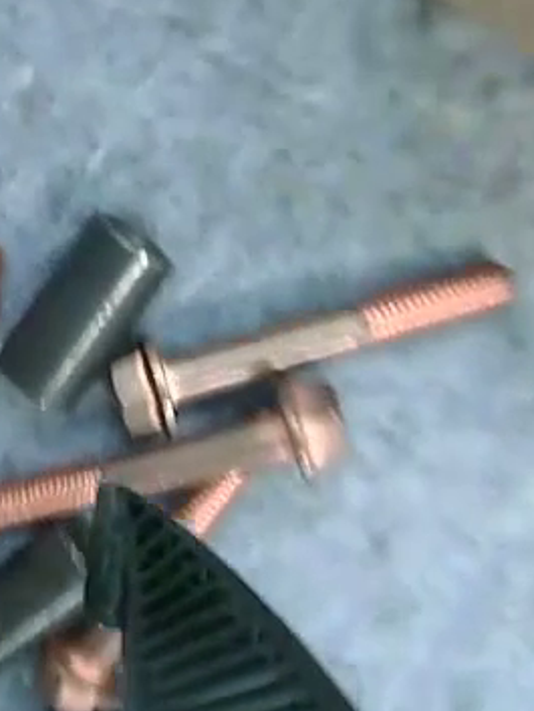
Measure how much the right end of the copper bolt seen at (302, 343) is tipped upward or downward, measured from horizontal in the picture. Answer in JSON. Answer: {"direction": "up", "degrees": 16}
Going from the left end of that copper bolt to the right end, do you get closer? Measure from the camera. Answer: nope
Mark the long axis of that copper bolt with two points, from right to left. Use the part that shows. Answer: (513, 281) and (116, 398)
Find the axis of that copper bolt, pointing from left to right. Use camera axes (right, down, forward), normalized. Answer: (0.93, -0.29, 0.22)
